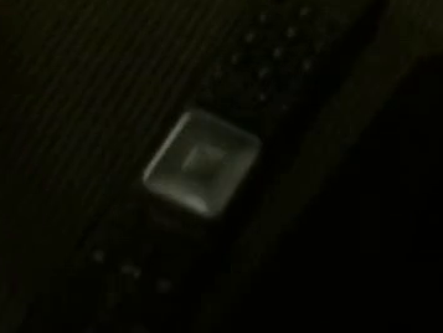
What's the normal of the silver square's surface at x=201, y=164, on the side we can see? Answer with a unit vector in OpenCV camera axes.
x=-0.23, y=-0.11, z=-0.97
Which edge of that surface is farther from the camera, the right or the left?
left
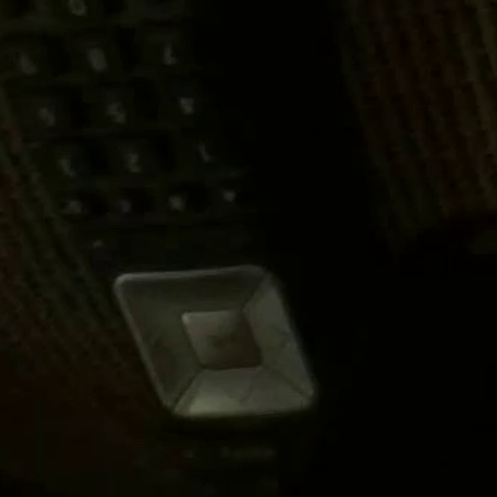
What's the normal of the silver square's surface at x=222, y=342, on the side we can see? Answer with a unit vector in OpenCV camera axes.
x=-0.47, y=0.56, z=-0.69
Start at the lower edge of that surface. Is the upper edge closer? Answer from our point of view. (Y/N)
Y
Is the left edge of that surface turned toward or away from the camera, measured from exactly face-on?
away
